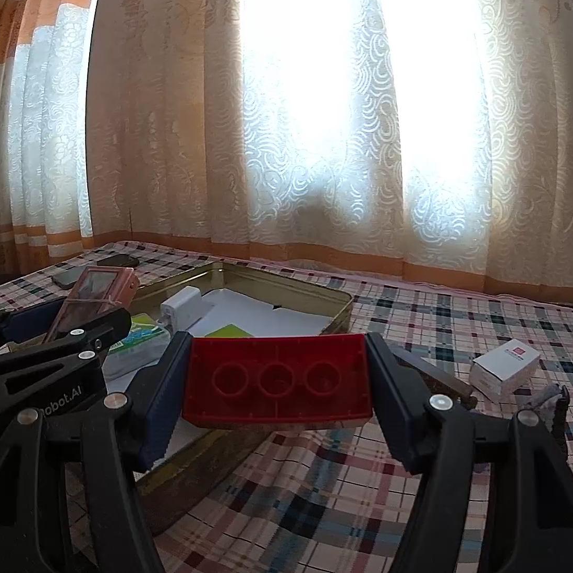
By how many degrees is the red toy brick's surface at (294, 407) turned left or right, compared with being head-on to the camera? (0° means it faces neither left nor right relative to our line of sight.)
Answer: 5 deg left
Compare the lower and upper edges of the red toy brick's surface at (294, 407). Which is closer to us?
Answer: the lower edge
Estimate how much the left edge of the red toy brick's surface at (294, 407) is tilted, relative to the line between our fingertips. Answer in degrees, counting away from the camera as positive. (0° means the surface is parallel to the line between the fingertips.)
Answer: 8
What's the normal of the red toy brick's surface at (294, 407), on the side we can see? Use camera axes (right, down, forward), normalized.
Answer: x=-0.11, y=-0.49, z=-0.86
